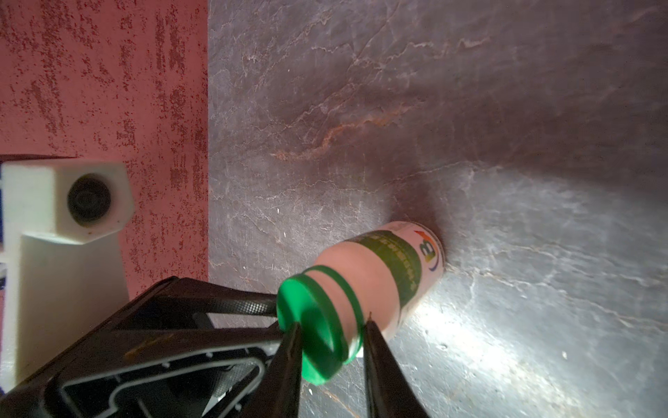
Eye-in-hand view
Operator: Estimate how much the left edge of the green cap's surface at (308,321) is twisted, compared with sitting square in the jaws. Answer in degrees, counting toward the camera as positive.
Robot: -43
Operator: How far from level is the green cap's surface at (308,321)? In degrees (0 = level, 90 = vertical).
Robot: 7°
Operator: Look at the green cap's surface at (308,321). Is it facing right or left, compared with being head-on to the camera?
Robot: left
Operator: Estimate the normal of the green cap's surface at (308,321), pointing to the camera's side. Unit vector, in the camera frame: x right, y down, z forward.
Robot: [-0.67, 0.02, -0.75]
